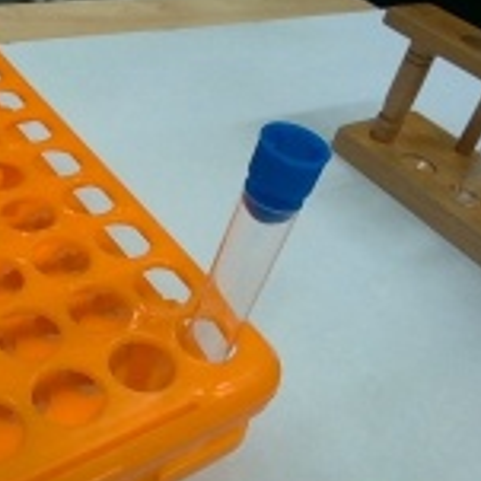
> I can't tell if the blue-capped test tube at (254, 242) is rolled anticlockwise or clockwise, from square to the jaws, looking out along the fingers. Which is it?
Clockwise.
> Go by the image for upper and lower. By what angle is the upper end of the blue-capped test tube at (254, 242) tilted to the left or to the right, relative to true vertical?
2° right.
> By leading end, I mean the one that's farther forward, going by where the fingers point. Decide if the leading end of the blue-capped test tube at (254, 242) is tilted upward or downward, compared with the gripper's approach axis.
Down.
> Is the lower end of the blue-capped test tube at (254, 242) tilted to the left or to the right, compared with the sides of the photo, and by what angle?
23° left.
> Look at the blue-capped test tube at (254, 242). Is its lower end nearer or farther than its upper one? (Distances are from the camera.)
Farther.
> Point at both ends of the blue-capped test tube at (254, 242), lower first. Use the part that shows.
(204, 356) and (303, 127)
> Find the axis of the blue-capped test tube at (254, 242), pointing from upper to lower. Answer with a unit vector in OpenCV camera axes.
(-0.29, 0.71, 0.64)
